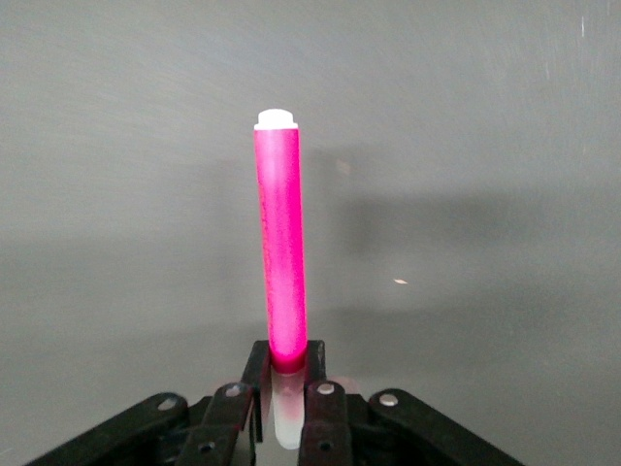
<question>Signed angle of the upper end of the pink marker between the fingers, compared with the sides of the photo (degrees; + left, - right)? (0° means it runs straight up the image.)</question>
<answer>3</answer>
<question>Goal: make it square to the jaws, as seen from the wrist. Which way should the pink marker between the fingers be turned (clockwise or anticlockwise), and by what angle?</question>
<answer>Turn it clockwise by 1°</answer>
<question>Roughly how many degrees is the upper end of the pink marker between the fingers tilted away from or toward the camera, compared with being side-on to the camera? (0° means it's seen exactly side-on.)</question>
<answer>Toward by 17°</answer>
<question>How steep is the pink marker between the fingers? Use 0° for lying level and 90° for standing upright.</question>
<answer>2°</answer>
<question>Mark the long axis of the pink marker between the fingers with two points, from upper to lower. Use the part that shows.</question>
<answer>(275, 109) and (289, 373)</answer>
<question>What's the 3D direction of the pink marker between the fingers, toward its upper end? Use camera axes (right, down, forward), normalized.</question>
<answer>(-0.03, -0.97, -0.24)</answer>
